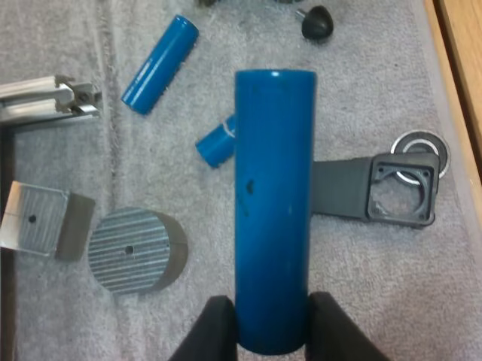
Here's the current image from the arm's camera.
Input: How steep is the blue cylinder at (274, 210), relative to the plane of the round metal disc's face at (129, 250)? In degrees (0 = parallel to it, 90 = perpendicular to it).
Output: 18 degrees
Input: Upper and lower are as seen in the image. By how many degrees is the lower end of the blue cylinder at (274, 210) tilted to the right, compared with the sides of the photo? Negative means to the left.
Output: -2
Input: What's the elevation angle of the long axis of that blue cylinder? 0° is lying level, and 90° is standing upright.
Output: 20 degrees
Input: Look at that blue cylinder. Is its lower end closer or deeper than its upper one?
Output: Deeper
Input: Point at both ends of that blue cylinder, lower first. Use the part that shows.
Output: (268, 354) and (279, 70)
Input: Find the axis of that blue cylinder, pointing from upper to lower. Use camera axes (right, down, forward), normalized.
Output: (-0.02, 0.98, 0.19)
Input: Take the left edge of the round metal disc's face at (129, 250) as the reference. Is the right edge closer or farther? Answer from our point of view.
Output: Closer
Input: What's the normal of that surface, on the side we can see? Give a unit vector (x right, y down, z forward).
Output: (-0.22, -0.14, -0.97)
